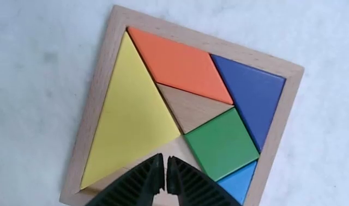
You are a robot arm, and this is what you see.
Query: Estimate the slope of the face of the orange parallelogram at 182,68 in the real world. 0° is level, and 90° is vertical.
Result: 1 deg
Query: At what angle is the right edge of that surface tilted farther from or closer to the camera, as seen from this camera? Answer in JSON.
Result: {"direction": "farther", "degrees": 4}
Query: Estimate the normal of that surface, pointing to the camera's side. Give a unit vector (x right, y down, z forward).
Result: [0.04, -0.06, -1.00]
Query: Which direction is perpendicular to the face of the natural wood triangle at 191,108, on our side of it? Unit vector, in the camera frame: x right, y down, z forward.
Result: [0.03, -0.07, -1.00]
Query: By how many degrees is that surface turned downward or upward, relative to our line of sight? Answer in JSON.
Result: {"direction": "up", "degrees": 3}
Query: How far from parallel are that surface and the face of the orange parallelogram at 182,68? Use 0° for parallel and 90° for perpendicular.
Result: 1 deg
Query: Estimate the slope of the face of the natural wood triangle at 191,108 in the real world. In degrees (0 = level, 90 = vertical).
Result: 2 deg
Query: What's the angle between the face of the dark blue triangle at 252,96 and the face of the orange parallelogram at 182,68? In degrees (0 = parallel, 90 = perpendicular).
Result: 2 deg
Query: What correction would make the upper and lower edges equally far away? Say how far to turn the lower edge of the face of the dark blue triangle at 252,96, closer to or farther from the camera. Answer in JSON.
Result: {"turn": "farther", "degrees": 5}
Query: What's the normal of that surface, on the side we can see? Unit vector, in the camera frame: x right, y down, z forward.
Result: [0.06, -0.07, -1.00]
